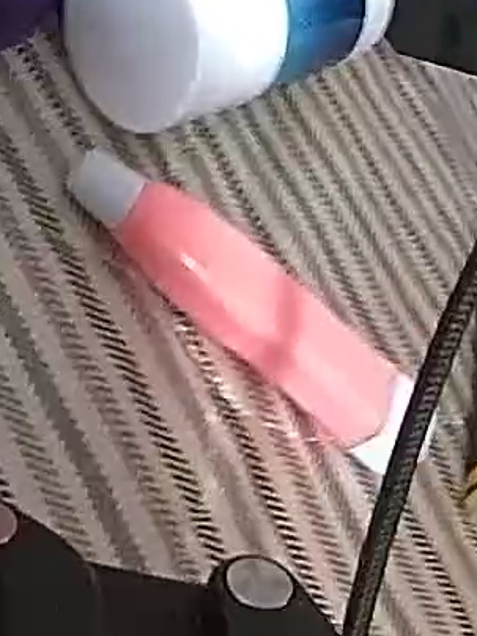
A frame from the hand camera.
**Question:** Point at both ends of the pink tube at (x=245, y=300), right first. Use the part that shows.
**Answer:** (x=402, y=443) and (x=78, y=162)

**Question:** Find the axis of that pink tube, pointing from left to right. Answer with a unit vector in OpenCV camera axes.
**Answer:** x=0.74, y=0.59, z=0.31

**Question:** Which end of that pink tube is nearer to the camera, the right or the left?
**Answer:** The left end.

